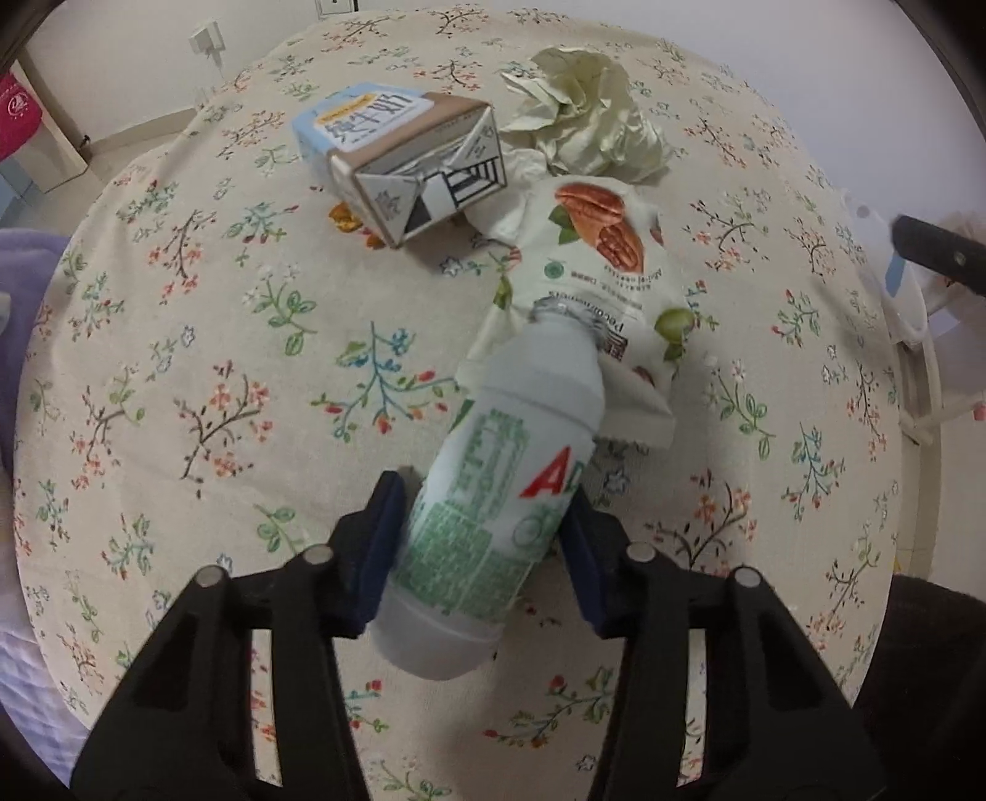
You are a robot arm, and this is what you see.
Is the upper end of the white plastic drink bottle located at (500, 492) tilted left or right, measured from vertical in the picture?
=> Right.
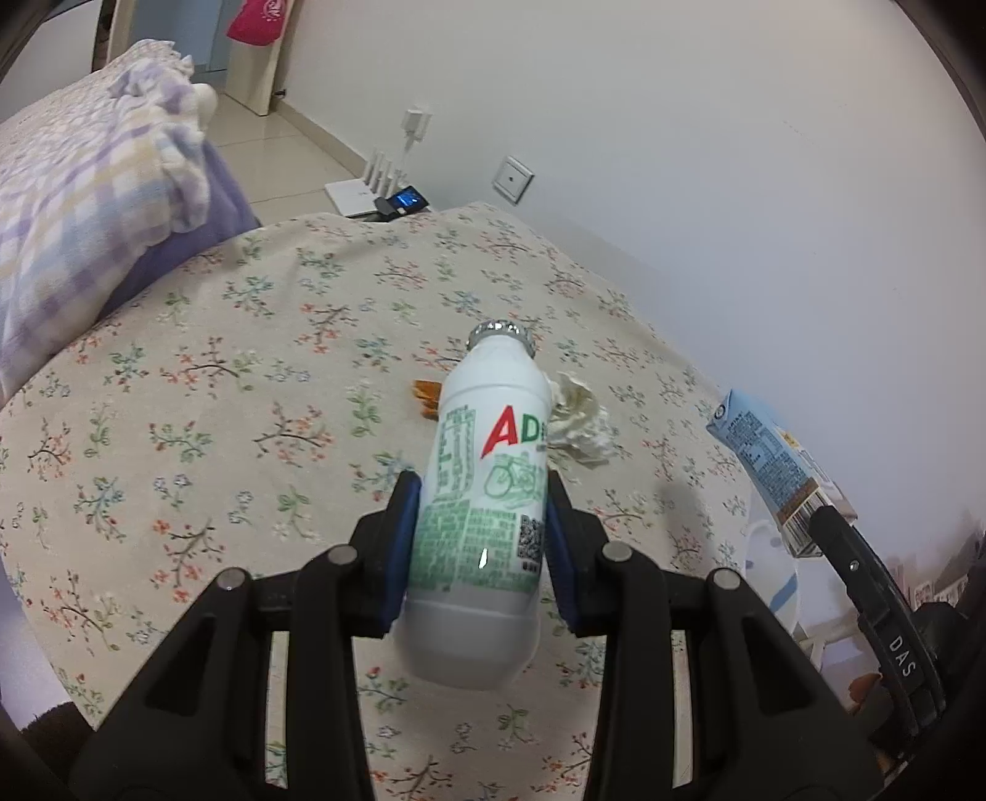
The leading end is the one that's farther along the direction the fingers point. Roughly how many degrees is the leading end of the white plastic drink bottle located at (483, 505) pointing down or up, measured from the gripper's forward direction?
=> Up by 42°.
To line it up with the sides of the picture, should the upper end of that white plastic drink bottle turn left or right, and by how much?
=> Turn it left by 6°.
